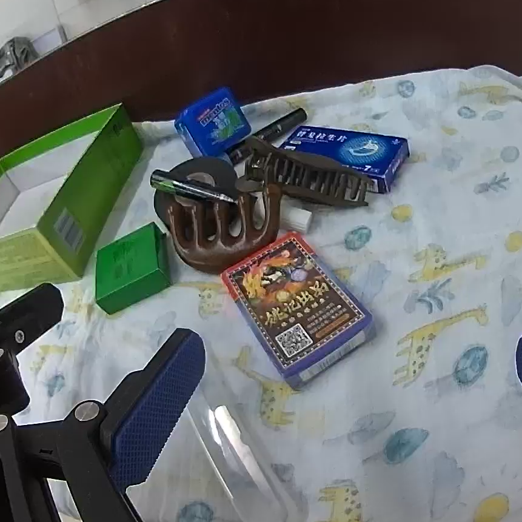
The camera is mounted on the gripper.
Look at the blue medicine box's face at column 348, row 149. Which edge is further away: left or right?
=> left
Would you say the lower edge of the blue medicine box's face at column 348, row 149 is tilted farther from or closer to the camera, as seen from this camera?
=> closer
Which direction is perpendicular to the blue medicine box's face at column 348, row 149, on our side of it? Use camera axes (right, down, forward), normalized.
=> x=-0.32, y=-0.62, z=-0.72
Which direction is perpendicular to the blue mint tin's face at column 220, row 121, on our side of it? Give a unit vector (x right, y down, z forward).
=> x=0.39, y=0.15, z=-0.91
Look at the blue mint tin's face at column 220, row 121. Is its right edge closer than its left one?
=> no
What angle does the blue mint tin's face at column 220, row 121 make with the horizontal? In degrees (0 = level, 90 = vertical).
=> 64 degrees
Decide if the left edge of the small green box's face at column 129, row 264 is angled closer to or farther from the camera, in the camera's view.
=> farther
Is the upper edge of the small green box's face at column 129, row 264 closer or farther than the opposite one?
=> farther
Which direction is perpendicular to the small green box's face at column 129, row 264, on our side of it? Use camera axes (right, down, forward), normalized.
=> x=-0.31, y=-0.63, z=-0.72
